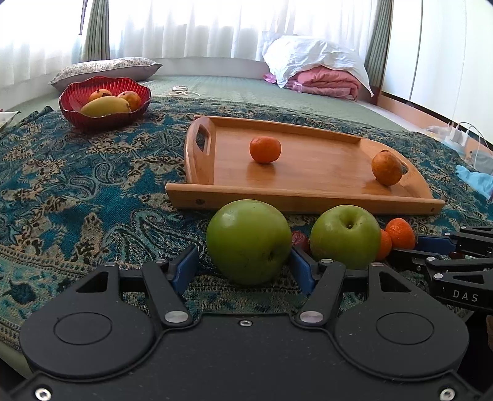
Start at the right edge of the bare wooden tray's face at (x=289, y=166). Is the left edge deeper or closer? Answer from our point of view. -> closer
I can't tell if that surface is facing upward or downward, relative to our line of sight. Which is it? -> up
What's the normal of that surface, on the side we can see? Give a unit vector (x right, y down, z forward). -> x=0.13, y=-0.81, z=-0.58
